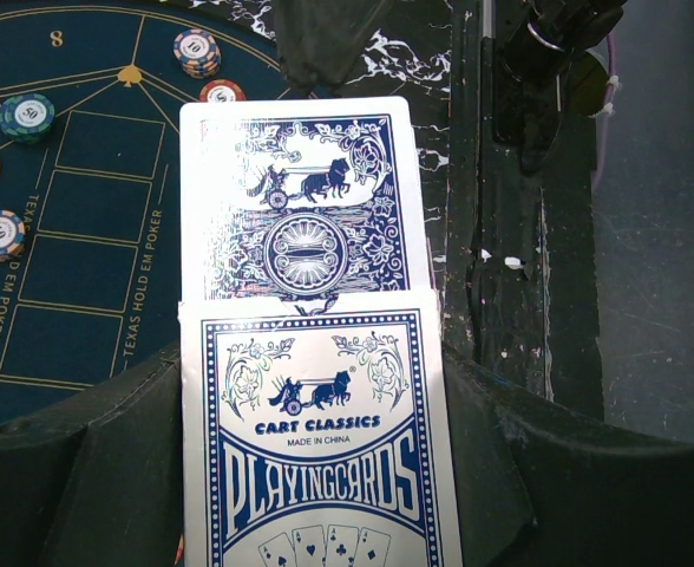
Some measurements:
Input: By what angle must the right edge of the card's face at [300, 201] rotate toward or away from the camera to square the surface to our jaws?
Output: turn it toward the camera by 3 degrees
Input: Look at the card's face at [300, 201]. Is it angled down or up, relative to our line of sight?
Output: up
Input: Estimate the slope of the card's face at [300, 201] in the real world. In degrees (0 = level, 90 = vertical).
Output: 3 degrees
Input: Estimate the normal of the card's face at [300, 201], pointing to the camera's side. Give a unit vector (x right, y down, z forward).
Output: x=0.12, y=-0.24, z=-0.96
